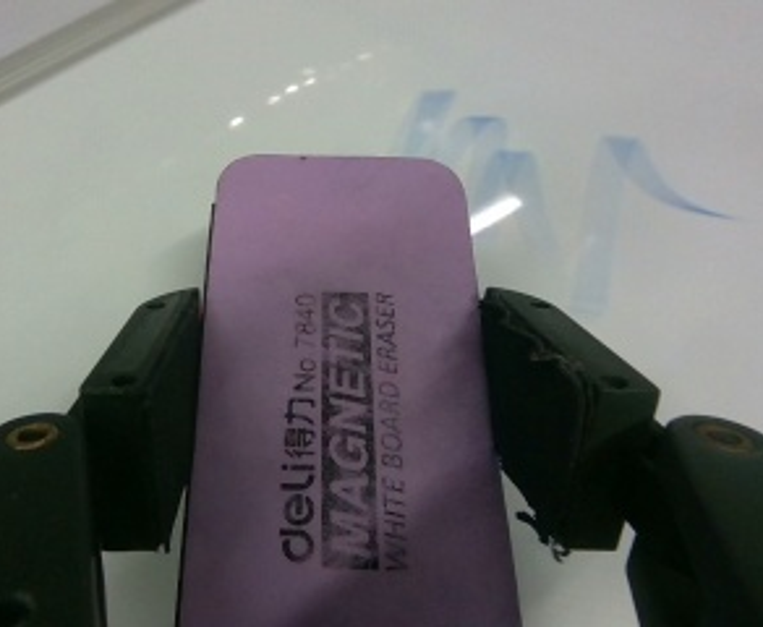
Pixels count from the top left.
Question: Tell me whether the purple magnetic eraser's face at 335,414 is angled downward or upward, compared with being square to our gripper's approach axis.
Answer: Upward

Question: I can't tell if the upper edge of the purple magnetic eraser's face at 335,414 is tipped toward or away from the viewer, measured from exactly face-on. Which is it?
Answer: Away from the viewer

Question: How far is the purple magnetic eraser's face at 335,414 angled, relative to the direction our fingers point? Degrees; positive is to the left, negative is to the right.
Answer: 0

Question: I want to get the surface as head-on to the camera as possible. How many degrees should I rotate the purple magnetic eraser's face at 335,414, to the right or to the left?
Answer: Turn it 5 degrees to the left

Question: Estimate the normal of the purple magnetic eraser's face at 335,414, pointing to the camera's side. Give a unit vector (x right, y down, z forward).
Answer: (0.14, -0.43, -0.89)

